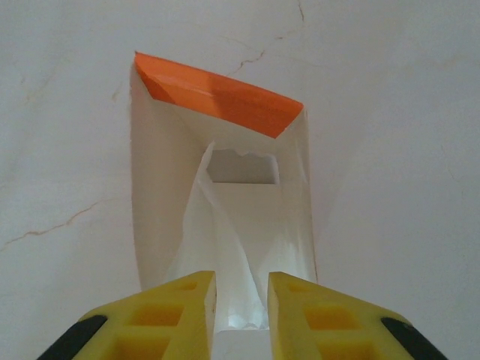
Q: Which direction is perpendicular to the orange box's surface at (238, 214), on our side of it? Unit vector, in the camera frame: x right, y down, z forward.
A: (0.12, -0.09, -0.99)
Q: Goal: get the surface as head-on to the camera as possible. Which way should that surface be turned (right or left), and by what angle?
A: turn it 7 deg left
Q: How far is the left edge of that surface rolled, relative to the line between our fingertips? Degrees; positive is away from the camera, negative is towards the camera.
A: -7
